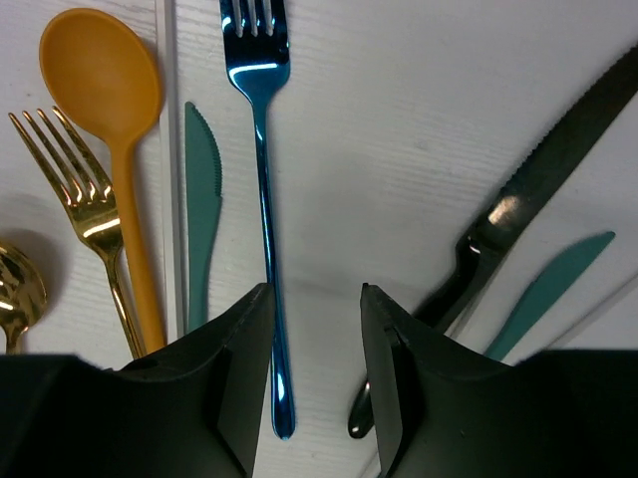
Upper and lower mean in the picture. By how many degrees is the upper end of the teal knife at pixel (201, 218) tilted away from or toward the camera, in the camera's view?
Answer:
15° toward the camera
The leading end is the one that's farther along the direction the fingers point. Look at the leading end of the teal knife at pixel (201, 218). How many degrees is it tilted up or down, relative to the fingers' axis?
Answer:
57° up
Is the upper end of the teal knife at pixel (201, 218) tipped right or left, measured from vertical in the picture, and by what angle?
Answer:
1° right
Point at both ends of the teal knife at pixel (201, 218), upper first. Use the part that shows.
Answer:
(203, 103) and (199, 330)
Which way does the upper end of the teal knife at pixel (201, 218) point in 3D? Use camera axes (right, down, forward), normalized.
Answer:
[0.10, -0.96, -0.28]
